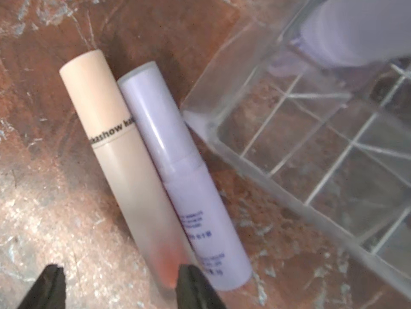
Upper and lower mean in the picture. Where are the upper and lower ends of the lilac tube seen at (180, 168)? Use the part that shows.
(133, 69) and (236, 288)
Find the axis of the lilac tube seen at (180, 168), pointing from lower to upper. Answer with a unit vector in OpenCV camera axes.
[-0.42, -0.88, -0.22]
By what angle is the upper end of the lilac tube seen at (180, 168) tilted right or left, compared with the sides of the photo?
left by 25°
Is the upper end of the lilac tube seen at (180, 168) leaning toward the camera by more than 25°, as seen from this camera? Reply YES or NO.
NO
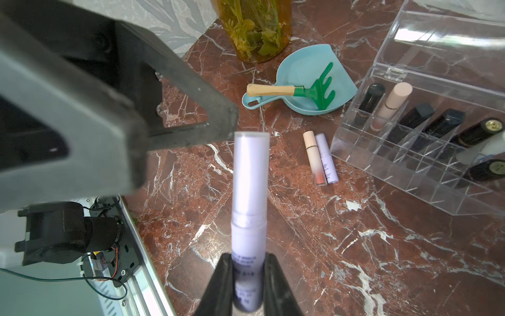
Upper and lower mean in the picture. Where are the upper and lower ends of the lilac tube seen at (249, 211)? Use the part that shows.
(251, 131) and (247, 311)
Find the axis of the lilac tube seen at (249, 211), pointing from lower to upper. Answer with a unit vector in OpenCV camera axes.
[0.02, -1.00, -0.06]
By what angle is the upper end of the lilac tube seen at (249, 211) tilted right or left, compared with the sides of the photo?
right by 1°
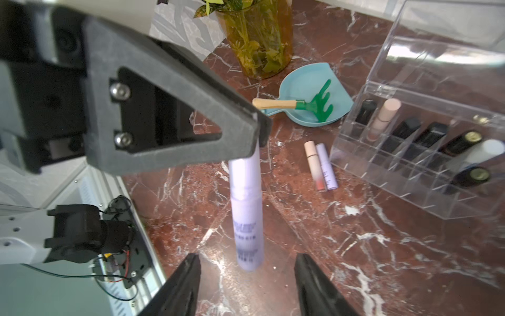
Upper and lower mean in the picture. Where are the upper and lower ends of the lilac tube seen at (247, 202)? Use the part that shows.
(243, 144) and (251, 270)
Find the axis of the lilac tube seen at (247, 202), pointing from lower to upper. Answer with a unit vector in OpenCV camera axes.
[-0.05, -0.98, -0.19]
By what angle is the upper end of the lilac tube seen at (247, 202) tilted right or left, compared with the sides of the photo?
left by 3°
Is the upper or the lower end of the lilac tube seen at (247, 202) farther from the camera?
the lower end
